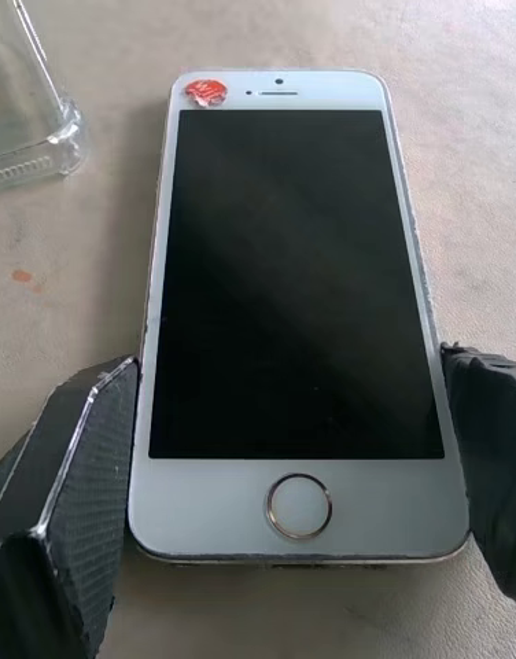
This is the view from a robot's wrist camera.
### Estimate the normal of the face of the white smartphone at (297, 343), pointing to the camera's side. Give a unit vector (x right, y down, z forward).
(0.03, -0.51, -0.86)

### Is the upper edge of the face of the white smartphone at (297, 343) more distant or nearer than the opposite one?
More distant.

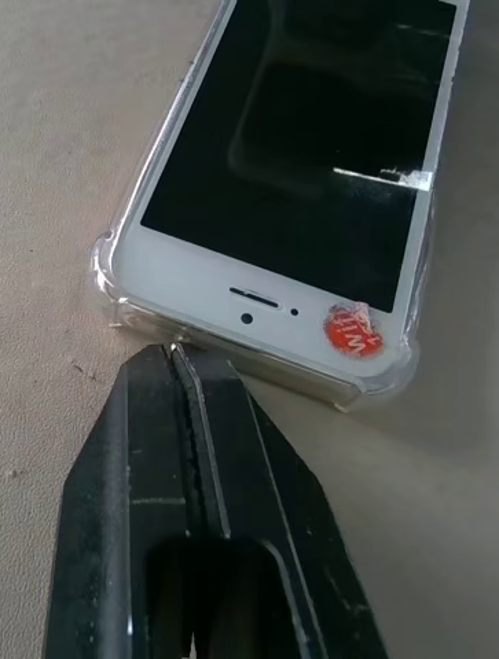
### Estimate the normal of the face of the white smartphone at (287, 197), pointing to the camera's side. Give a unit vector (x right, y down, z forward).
(0.23, -0.37, -0.90)

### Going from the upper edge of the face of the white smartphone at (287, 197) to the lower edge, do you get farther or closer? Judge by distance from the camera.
Closer.

